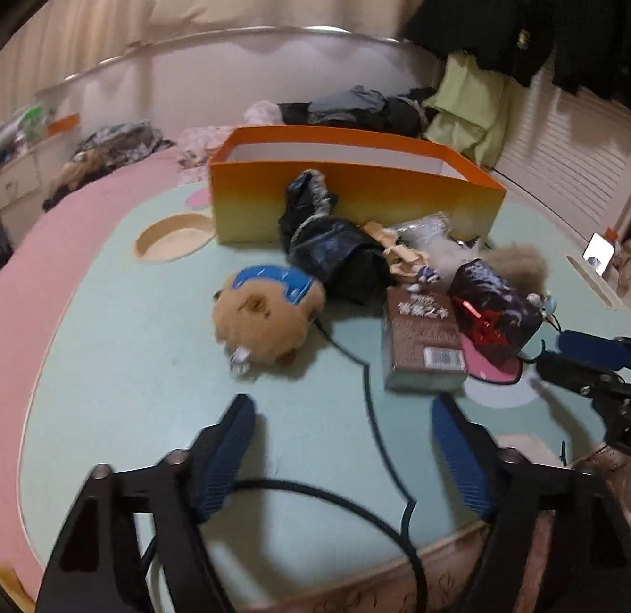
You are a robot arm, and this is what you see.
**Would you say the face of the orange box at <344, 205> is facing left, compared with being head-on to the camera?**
no

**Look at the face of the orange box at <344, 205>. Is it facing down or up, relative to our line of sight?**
down

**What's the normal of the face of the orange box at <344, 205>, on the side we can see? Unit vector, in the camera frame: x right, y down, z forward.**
(0.11, 0.73, -0.67)

